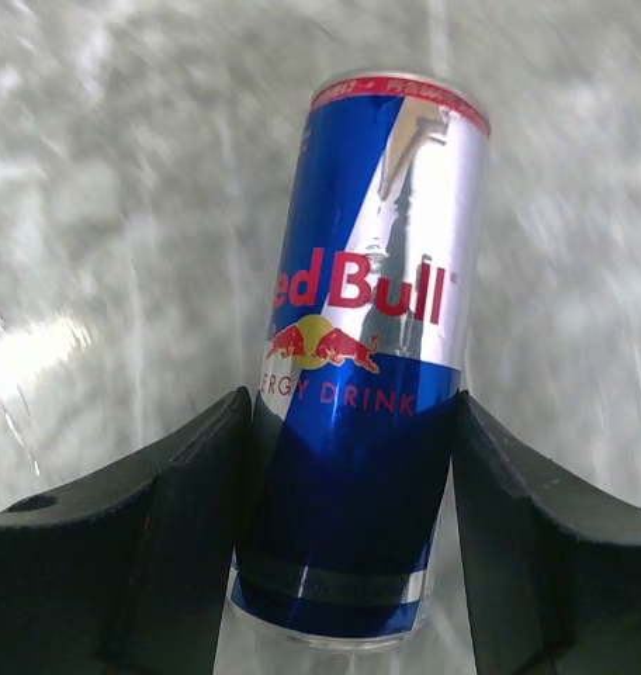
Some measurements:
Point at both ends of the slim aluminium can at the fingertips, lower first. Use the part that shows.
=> [325, 647] and [399, 71]
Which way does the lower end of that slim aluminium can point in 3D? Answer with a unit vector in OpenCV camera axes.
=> [-0.14, 0.98, -0.13]
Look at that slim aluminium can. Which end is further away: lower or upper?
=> upper
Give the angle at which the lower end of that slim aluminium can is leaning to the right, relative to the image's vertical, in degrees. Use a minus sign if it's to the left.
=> -7
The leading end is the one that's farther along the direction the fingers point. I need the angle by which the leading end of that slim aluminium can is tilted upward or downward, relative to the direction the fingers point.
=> 31° up
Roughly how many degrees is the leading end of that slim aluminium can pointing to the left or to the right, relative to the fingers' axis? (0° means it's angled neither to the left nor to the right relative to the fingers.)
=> 8° right
